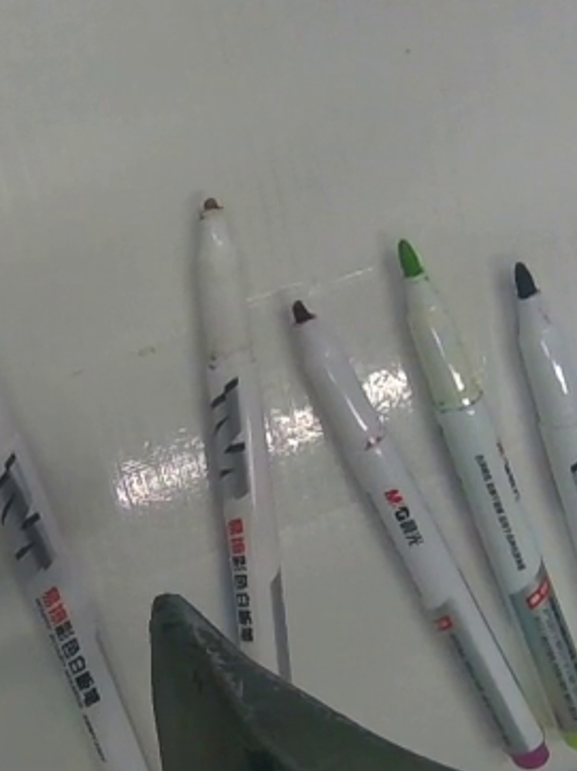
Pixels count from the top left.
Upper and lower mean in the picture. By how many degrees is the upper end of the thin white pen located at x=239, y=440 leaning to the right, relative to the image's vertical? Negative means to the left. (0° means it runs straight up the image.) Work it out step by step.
Ends: upper x=212, y=198; lower x=265, y=679
Result: -6
